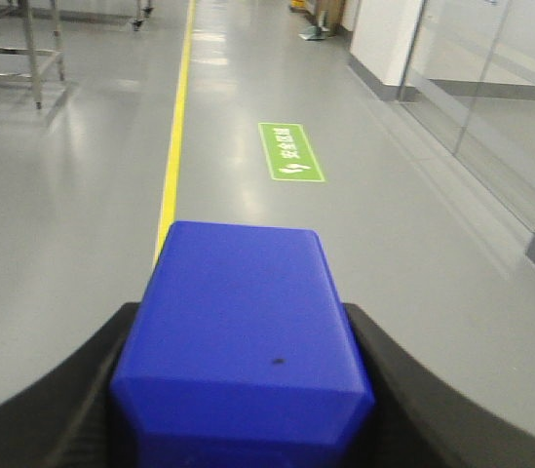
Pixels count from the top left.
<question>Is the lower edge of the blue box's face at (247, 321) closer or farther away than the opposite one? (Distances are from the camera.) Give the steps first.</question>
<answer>Normal (right, down, forward): [0.09, -0.91, -0.41]
Result: Closer.</answer>
